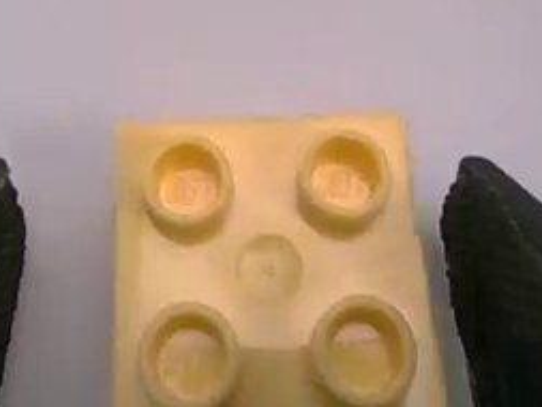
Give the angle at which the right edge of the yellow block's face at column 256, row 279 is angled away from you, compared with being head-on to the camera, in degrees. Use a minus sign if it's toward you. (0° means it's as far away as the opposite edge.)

1

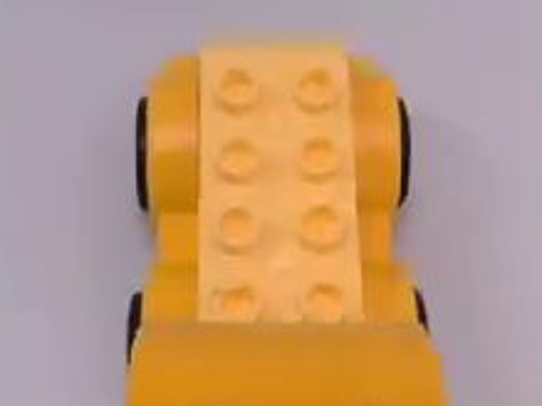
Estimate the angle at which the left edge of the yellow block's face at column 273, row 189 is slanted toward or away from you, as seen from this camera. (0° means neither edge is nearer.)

1 degree toward me.

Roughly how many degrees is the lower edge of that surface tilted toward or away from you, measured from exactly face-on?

27 degrees toward me.

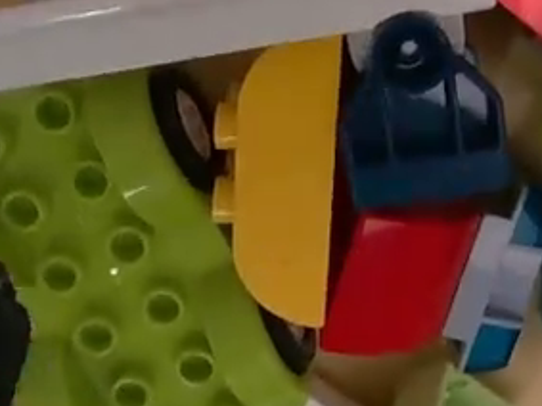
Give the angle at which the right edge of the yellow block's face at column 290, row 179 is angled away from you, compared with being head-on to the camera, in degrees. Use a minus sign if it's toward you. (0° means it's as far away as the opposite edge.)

-7

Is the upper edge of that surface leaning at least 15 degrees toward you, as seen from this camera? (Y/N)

Y

